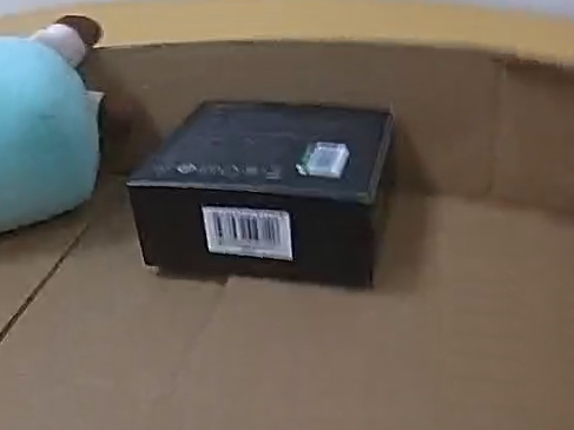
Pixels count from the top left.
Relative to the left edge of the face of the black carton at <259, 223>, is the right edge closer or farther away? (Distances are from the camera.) closer
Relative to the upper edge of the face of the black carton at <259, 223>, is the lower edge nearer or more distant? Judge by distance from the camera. more distant
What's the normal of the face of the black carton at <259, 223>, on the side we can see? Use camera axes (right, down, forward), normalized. x=-0.21, y=0.46, z=-0.86
